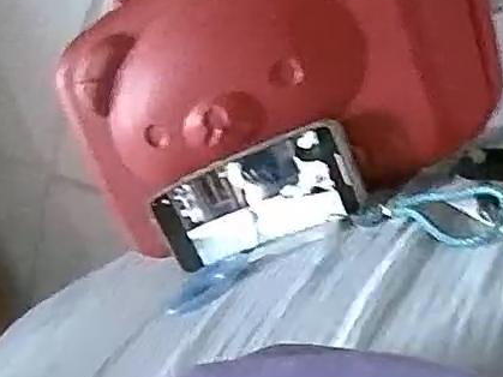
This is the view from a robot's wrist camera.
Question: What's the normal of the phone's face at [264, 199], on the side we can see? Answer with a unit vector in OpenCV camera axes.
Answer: (-0.46, 0.37, -0.81)

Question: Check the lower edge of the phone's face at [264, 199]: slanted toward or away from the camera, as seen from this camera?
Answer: away

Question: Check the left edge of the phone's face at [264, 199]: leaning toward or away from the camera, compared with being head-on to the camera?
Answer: away

